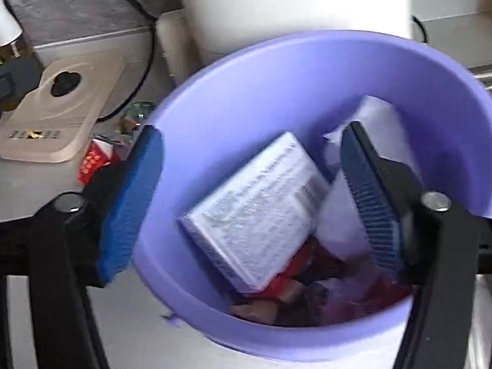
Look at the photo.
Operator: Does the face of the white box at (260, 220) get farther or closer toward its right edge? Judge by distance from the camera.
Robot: farther
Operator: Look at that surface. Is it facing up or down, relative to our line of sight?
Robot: up
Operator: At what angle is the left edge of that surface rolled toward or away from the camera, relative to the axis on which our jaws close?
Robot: 31° toward the camera
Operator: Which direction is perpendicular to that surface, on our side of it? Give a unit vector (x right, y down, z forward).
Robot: x=0.51, y=-0.22, z=-0.83
